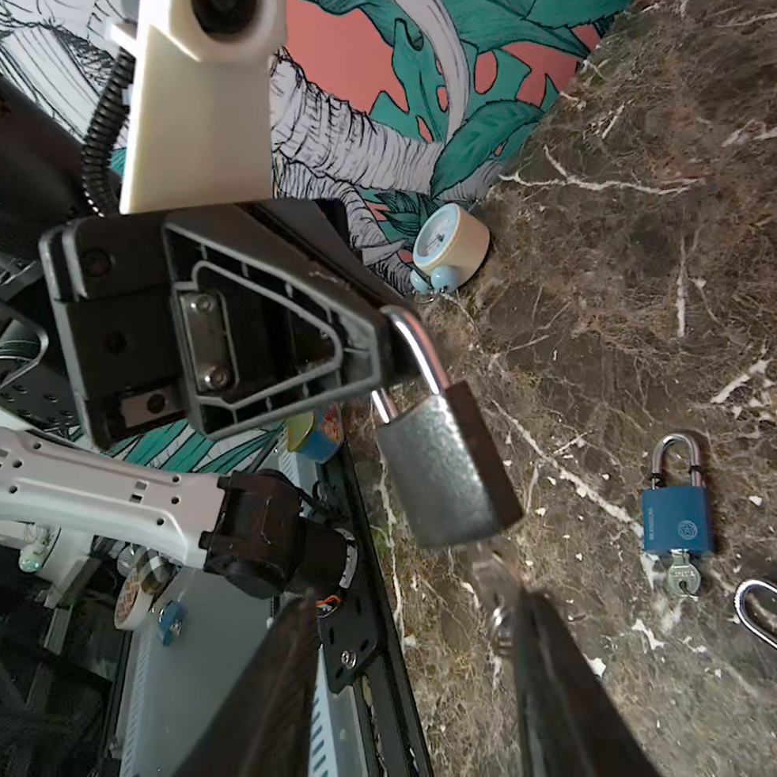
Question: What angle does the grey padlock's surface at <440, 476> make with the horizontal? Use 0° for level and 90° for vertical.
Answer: 40°

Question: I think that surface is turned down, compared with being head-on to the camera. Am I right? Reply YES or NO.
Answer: YES

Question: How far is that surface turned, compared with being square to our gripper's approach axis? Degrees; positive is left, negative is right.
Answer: 41

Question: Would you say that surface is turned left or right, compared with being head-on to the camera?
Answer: left

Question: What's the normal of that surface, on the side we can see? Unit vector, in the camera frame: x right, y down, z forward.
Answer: [-0.66, 0.22, -0.71]

